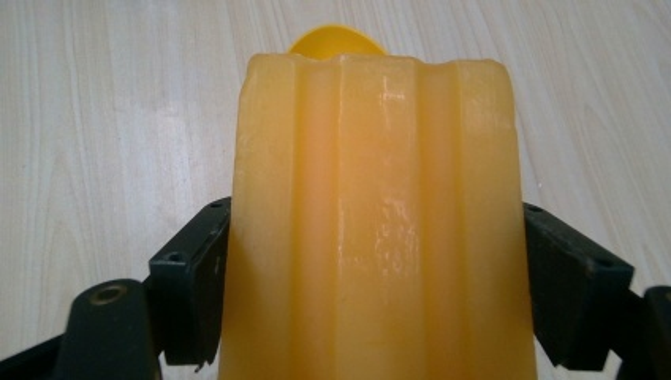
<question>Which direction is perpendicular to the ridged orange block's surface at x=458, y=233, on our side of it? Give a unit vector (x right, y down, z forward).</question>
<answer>[0.00, -0.14, -0.99]</answer>
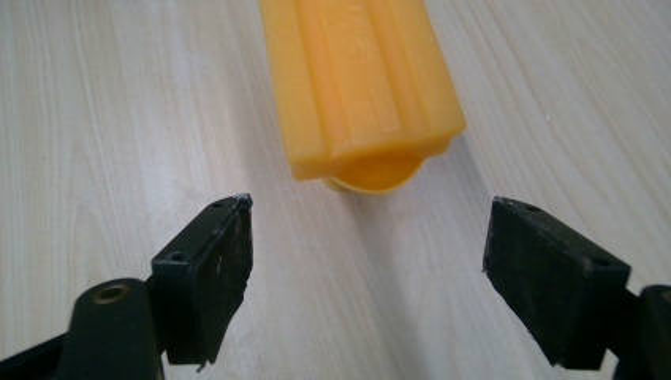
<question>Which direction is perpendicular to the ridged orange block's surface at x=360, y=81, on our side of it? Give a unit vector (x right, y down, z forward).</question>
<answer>[0.03, -0.27, -0.96]</answer>
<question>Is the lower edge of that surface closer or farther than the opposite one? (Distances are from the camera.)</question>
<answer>Closer.</answer>
